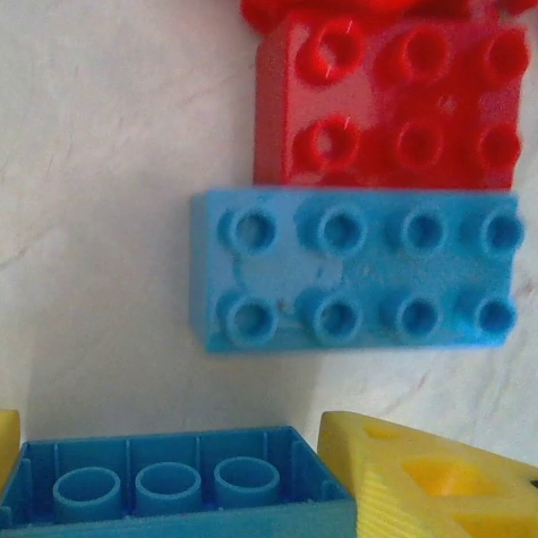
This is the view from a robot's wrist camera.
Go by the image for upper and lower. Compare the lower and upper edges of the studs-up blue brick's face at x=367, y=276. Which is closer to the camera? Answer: Upper.
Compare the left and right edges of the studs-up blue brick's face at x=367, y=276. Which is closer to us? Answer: Left.
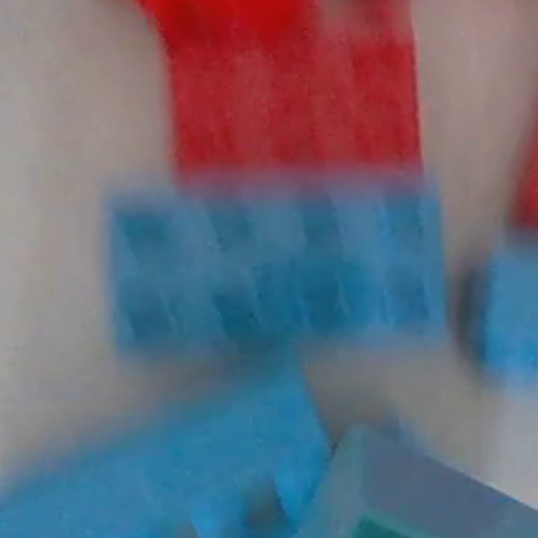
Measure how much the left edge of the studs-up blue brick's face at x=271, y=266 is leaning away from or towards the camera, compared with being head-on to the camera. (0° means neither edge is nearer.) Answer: 2 degrees away.
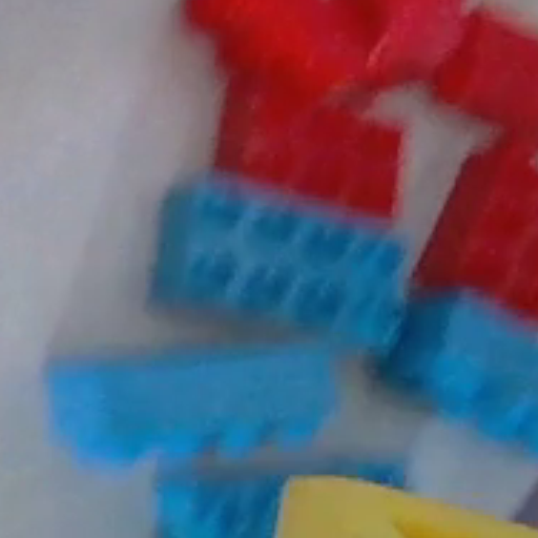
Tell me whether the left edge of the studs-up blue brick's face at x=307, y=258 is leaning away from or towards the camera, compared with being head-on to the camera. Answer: Towards.
